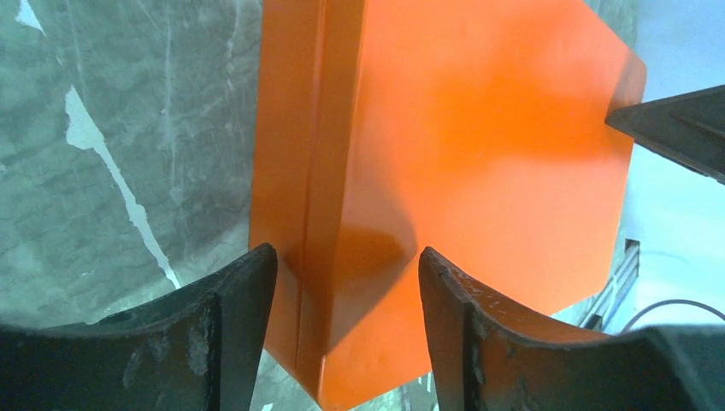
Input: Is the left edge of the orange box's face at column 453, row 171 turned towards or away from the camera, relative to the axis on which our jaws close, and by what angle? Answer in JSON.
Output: {"direction": "towards", "degrees": 40}
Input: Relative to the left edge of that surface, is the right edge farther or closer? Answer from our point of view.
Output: Farther
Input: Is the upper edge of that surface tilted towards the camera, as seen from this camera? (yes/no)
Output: Yes
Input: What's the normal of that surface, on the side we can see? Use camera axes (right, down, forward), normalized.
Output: [0.64, 0.18, -0.75]
